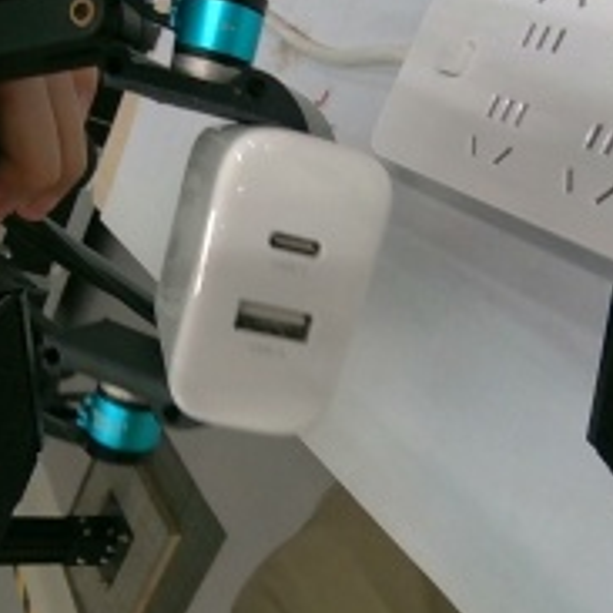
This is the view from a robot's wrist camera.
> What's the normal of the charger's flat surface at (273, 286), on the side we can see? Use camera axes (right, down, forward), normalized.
x=0.14, y=0.25, z=-0.96
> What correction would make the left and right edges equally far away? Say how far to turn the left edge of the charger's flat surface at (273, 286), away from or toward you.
turn it away from me by 5 deg
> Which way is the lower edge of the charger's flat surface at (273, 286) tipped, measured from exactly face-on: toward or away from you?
away
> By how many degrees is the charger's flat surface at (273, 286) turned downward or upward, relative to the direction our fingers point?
up by 2 deg
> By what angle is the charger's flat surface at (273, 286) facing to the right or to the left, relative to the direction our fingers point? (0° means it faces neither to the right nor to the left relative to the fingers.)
right by 3 deg
